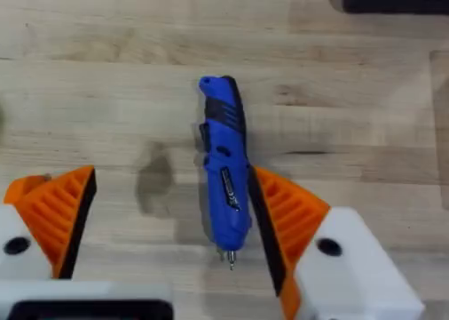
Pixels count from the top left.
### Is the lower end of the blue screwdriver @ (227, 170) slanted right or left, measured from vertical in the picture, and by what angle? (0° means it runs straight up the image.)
Right by 4°.

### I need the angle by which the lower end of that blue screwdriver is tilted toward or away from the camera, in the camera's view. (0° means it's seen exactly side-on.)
Toward the camera by 1°.

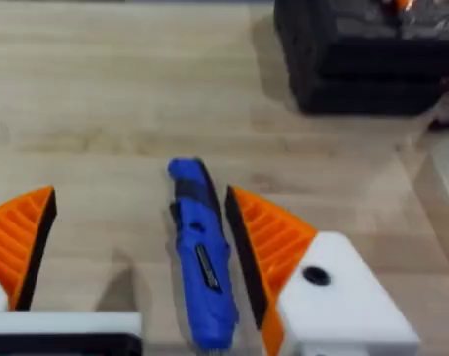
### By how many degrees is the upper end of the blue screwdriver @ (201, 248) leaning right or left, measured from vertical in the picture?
Left by 8°.

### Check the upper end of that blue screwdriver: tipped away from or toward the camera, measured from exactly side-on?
Away from the camera.

